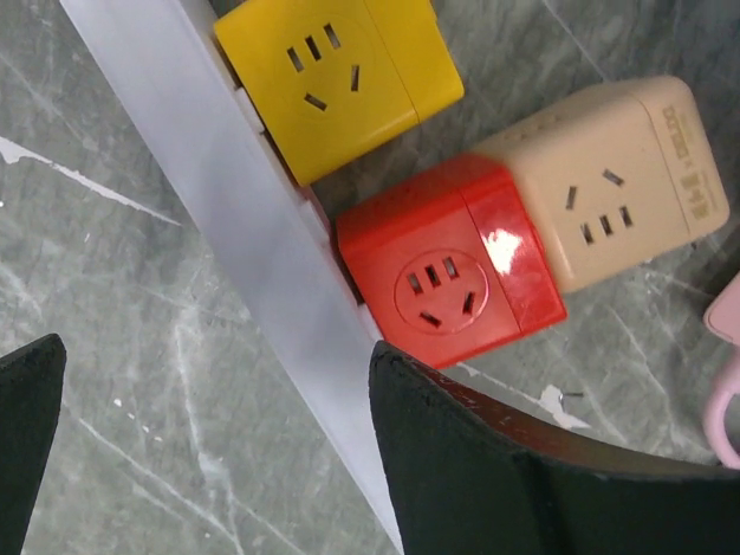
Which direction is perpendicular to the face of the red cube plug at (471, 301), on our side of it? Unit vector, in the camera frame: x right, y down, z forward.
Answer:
[0.08, 0.27, -0.96]
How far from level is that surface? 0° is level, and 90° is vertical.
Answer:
5°
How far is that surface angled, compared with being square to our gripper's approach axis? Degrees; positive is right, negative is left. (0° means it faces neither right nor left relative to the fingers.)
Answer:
-11
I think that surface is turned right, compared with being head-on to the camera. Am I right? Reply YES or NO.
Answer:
YES
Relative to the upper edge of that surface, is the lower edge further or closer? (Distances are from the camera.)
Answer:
Further
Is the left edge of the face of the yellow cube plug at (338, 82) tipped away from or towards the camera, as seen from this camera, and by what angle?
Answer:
5° towards
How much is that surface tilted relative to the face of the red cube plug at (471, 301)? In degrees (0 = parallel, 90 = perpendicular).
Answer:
4°
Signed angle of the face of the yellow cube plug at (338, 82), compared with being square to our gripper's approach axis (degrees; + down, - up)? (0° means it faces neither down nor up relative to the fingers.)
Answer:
-33
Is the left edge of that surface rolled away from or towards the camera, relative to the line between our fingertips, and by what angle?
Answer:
5° away
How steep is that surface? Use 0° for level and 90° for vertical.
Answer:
1°
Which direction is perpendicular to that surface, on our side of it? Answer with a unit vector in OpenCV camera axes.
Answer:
[0.15, 0.28, -0.95]
